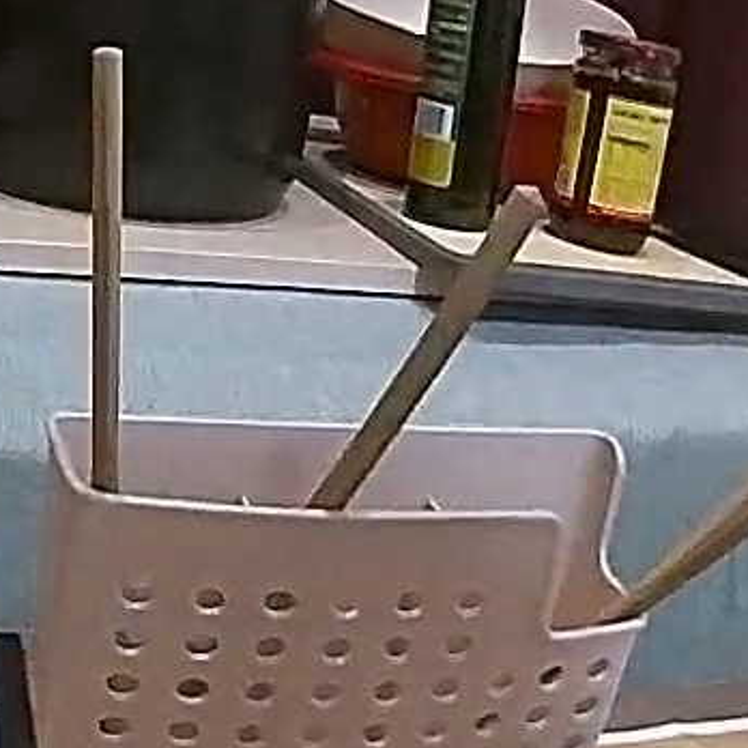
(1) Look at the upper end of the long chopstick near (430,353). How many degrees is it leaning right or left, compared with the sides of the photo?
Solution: 34° right.
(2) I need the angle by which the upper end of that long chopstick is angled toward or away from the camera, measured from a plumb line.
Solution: 6° toward.
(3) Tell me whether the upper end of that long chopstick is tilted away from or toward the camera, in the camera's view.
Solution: Toward.
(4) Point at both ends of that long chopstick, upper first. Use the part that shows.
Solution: (534,190) and (320,512)
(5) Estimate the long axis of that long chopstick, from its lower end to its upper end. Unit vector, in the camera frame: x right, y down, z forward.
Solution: x=0.52, y=-0.77, z=-0.38
